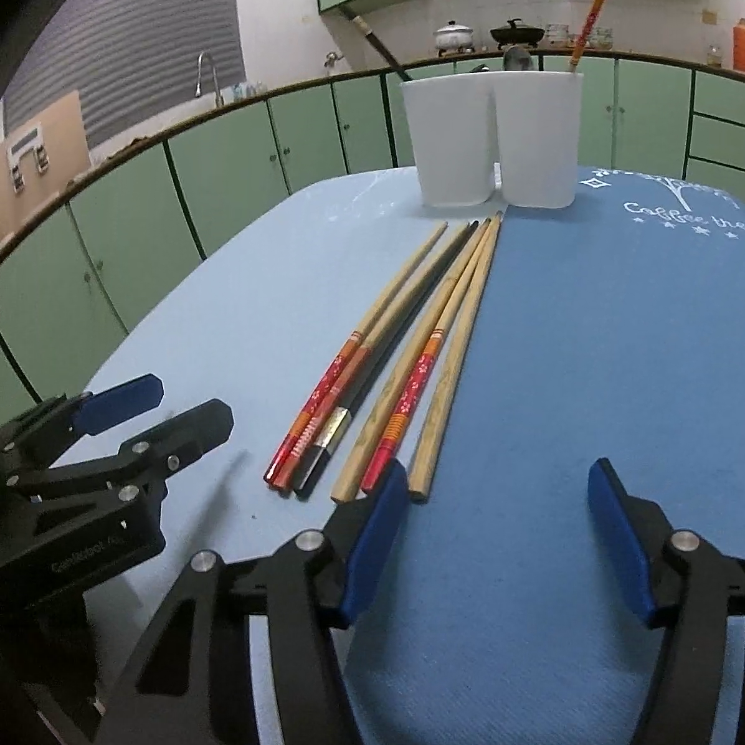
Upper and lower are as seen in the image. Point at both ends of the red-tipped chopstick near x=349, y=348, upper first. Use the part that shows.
x=446, y=222 and x=266, y=482

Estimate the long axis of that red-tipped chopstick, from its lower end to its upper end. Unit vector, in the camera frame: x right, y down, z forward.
x=0.41, y=-0.68, z=0.61

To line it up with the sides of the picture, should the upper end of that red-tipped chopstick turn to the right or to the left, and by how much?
Turn it 35 degrees to the left

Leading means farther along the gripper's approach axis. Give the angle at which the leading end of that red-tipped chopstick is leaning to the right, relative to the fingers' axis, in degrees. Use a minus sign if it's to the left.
13

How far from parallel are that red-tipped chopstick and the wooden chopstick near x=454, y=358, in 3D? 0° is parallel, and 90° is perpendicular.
4 degrees

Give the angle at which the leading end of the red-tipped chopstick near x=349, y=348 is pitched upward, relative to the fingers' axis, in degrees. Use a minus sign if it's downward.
29

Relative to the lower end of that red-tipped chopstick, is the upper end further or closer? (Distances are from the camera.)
Further

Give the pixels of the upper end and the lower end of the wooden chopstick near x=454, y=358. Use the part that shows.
x=500, y=218 and x=413, y=501

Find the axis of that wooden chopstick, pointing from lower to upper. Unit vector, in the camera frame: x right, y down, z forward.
x=0.35, y=-0.70, z=0.62

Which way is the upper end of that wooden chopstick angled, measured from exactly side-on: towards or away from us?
Away from us

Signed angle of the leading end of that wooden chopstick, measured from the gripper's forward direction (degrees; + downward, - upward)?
-30

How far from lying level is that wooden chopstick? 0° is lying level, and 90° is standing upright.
0 degrees

